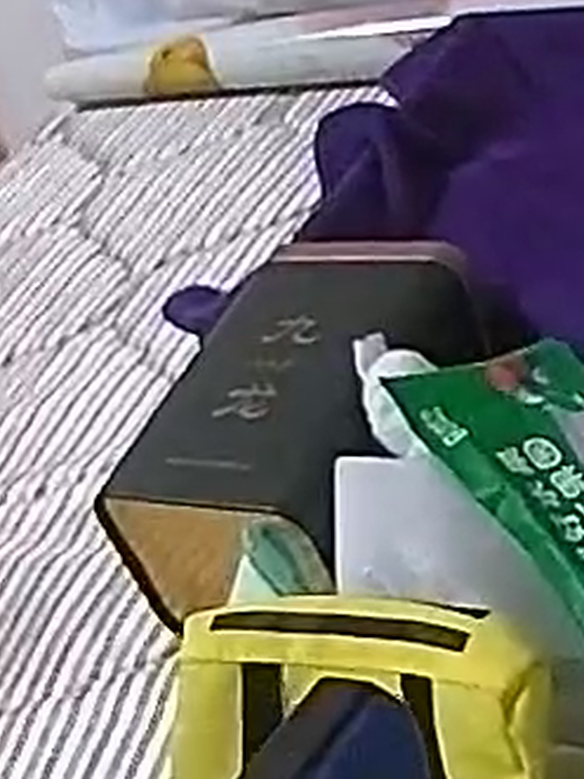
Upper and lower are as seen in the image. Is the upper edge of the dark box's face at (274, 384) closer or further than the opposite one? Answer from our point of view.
further
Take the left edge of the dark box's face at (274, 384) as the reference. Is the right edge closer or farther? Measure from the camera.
closer
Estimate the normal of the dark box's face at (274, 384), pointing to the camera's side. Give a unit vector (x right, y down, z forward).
[-0.35, -0.75, -0.55]
